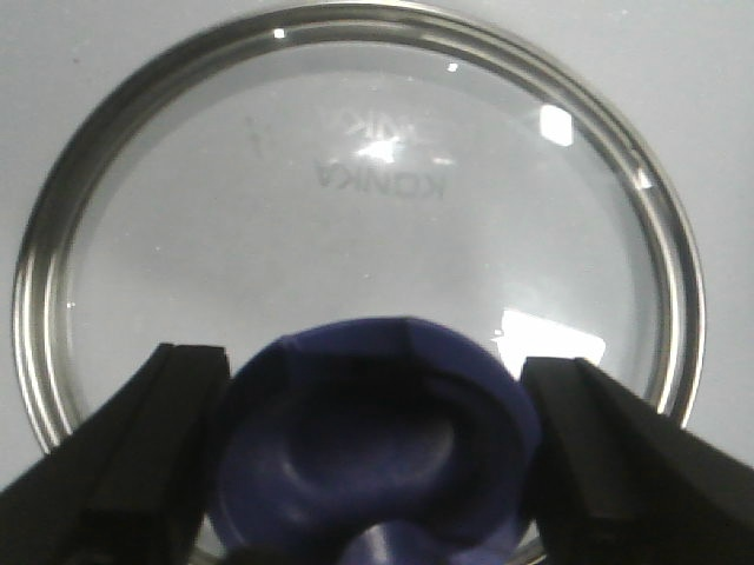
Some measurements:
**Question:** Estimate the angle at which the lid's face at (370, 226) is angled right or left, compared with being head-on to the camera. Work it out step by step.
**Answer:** Normal (right, down, forward): x=0.05, y=0.28, z=-0.96
Result: right by 2°

